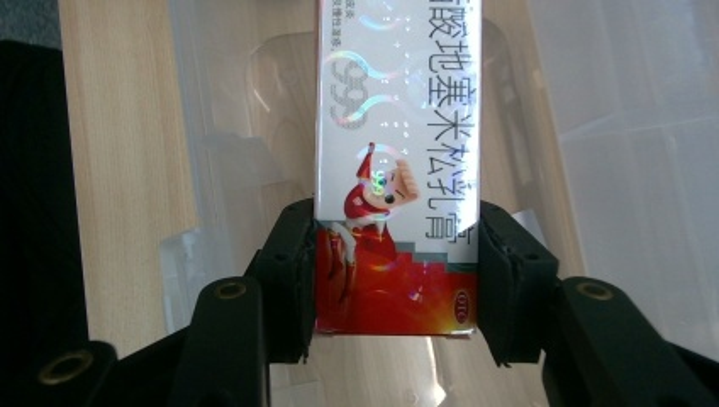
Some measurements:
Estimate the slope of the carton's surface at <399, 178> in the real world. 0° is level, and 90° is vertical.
8°
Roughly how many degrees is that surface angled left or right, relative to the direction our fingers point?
left by 3°
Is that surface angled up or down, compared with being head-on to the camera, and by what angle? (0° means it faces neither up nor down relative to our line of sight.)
up by 5°
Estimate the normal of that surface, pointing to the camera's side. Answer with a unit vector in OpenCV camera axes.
[-0.03, -0.02, -1.00]
